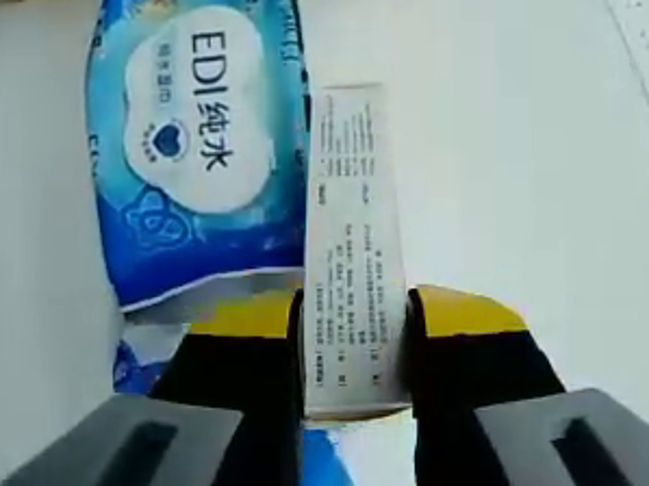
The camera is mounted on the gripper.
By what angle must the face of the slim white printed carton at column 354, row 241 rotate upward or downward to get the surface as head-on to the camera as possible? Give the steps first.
Normal (right, down, forward): [-0.07, -0.49, -0.87]
Result: Turn it down by 29 degrees
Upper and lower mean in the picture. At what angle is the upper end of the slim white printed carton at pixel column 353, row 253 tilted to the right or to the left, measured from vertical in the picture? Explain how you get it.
Ends: upper column 350, row 85; lower column 356, row 418
Result: Left by 1 degree
